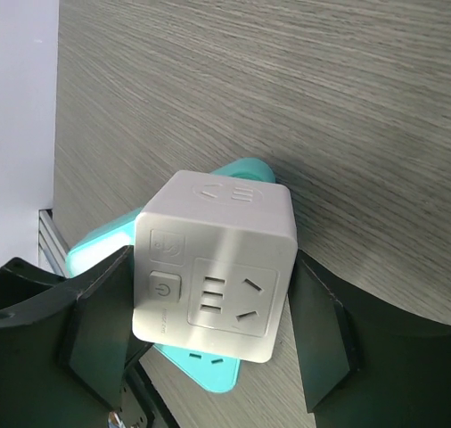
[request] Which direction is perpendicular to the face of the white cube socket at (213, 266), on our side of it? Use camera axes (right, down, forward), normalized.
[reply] [-0.10, 0.31, -0.95]
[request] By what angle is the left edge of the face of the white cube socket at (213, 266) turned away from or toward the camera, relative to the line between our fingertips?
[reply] 7° away from the camera
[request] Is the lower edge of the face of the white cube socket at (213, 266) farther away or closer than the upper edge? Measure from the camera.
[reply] farther away
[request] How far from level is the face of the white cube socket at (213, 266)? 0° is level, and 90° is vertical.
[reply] 42°
